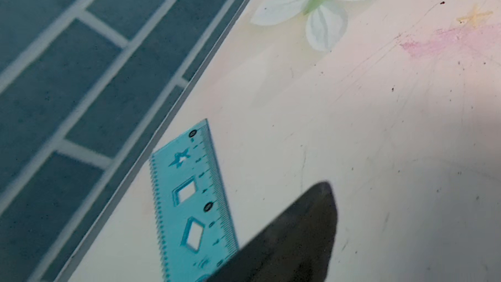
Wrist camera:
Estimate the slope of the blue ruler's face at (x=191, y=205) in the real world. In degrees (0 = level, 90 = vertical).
1°
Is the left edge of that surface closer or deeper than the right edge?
deeper
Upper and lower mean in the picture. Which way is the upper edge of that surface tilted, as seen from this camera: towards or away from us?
away
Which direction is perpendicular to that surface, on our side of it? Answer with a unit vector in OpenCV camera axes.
x=-0.59, y=-0.45, z=-0.68
